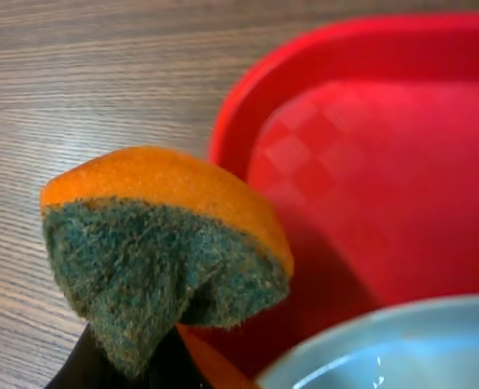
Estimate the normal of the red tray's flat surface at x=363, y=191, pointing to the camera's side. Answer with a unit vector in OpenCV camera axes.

[-0.06, -0.20, -0.98]

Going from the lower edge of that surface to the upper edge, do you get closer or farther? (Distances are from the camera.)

farther

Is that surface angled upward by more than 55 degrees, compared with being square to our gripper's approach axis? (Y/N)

N

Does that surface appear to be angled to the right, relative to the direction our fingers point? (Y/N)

N

